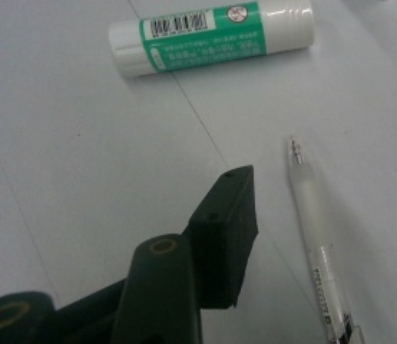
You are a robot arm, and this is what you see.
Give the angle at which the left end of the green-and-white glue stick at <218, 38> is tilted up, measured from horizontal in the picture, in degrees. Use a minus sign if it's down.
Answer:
-7
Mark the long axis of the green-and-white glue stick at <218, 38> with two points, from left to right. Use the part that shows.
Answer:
<110, 51> and <314, 28>
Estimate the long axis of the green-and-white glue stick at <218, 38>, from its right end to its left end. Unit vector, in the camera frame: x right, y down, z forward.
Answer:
(-0.97, 0.16, 0.20)
